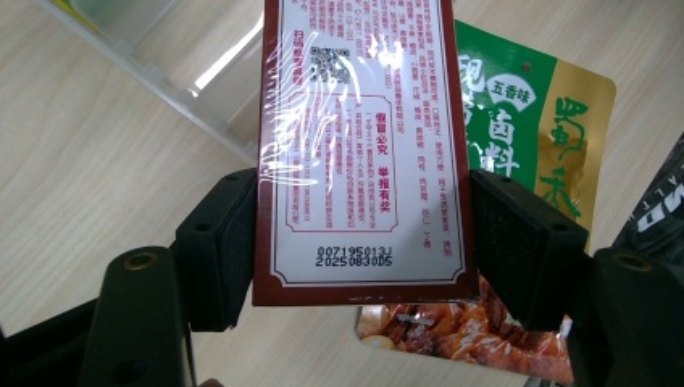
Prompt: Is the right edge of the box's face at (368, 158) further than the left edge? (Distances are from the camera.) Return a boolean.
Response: true

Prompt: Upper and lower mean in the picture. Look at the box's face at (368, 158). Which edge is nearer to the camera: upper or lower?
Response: lower

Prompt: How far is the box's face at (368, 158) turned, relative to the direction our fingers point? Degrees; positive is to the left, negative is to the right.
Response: -7

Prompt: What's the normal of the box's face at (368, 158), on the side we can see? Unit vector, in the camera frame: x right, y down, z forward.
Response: [0.10, -0.21, -0.97]

